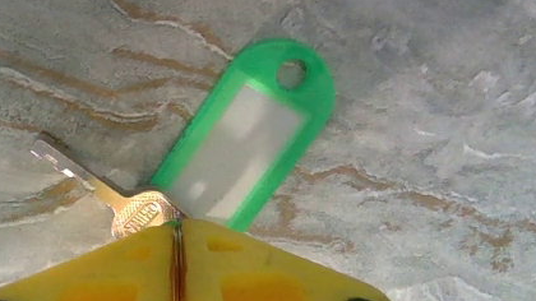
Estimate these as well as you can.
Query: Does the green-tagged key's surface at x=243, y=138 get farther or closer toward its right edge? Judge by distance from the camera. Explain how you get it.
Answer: Normal (right, down, forward): (0.26, 0.44, -0.86)
Result: Farther.
